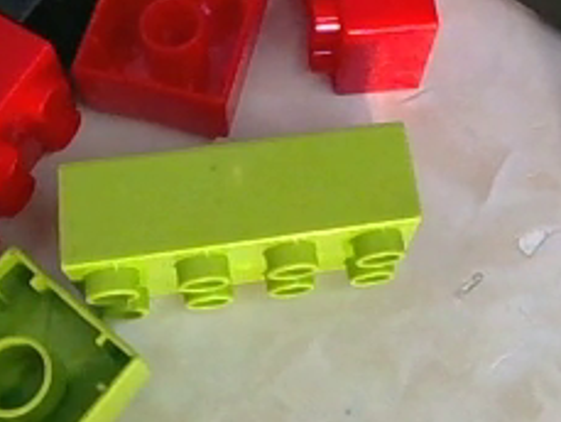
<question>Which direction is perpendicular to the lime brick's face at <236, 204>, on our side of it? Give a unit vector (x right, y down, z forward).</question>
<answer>x=0.01, y=-0.28, z=-0.96</answer>
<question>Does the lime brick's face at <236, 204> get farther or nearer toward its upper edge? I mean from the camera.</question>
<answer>Farther</answer>
